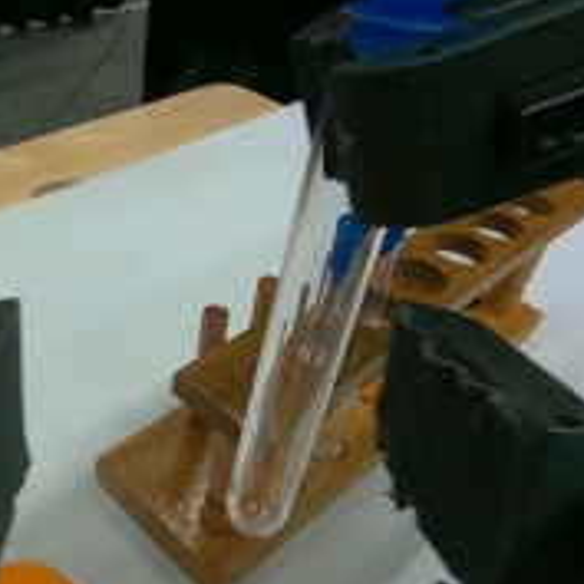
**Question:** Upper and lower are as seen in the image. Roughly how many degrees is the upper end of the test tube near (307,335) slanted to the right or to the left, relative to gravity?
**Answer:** Left by 4°

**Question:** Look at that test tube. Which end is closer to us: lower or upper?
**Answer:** Upper

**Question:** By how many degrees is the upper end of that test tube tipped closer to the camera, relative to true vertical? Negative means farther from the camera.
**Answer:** -9

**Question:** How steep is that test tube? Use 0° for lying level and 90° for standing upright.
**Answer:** 81°

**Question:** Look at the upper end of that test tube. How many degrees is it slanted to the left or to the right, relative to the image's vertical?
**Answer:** Right by 12°

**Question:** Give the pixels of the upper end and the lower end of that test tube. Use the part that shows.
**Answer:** (352,128) and (262,538)

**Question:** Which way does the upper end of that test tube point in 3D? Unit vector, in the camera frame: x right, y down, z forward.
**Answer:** x=0.17, y=-0.88, z=-0.45

